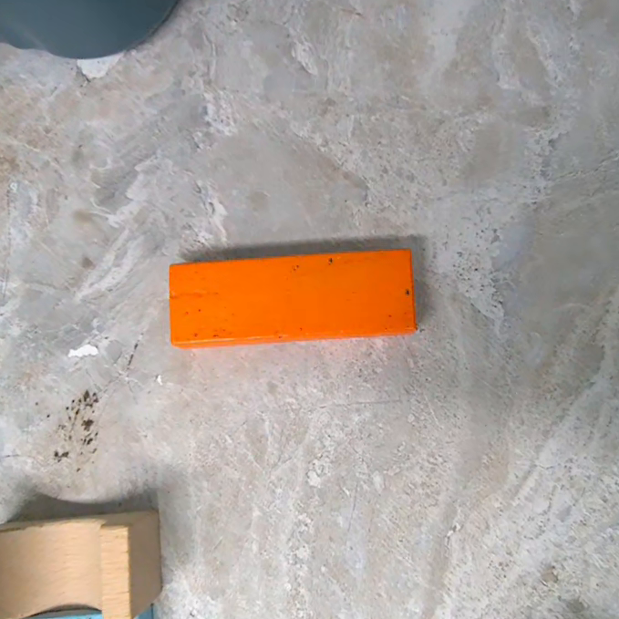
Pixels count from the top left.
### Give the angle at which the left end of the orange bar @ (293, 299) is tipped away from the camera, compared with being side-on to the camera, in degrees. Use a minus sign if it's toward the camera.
4

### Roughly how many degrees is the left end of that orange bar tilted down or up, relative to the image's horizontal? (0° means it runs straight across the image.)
4° down.

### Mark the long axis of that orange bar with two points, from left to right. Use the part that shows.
(169, 307) and (415, 291)

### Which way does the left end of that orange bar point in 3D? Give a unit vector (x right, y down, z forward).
x=-1.00, y=0.06, z=0.04

